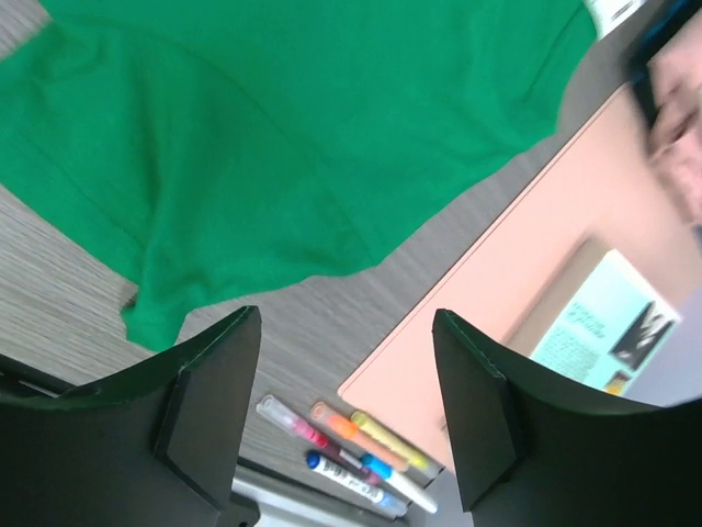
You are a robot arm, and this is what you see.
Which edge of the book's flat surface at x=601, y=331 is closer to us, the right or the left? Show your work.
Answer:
Normal (right, down, forward): (0.29, 0.31, -0.90)
Result: Left.
